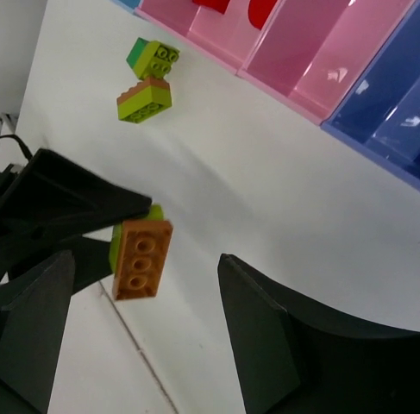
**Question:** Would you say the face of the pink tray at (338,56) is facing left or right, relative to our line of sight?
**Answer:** left

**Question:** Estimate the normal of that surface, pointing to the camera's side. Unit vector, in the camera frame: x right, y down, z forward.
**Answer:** [-0.63, 0.02, -0.78]

